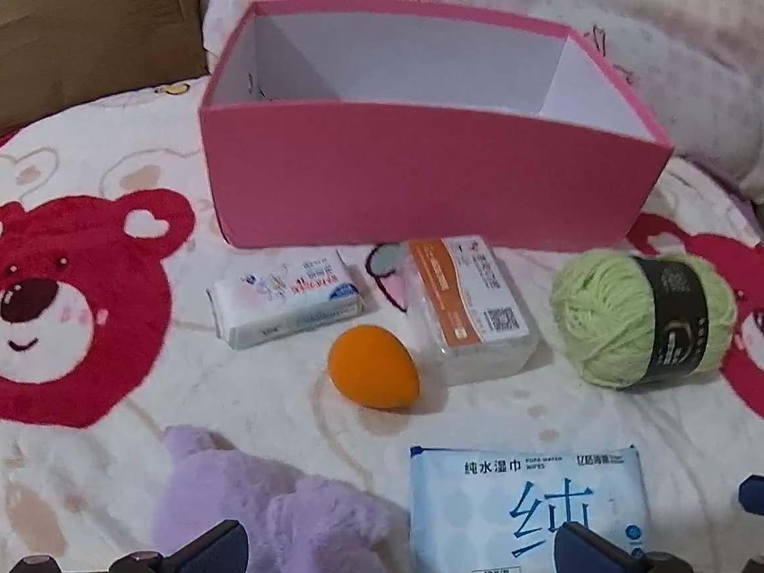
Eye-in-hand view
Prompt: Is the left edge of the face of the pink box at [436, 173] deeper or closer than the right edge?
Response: Closer

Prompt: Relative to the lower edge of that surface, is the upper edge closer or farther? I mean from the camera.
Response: Closer

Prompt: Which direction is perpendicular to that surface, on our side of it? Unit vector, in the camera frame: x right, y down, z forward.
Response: x=0.07, y=0.78, z=-0.62

